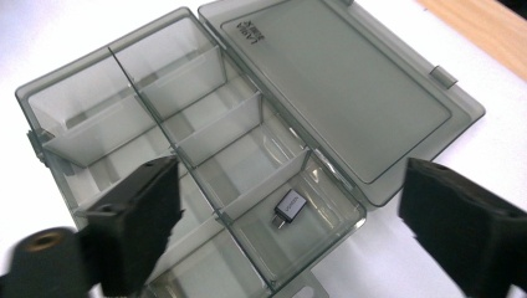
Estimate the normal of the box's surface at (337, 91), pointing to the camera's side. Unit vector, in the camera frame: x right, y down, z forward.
(-0.01, -0.37, -0.93)
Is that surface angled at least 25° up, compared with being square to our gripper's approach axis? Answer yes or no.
Yes.
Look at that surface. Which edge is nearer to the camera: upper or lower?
Lower.
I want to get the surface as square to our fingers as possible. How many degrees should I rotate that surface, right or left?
Turn it right by 2°.
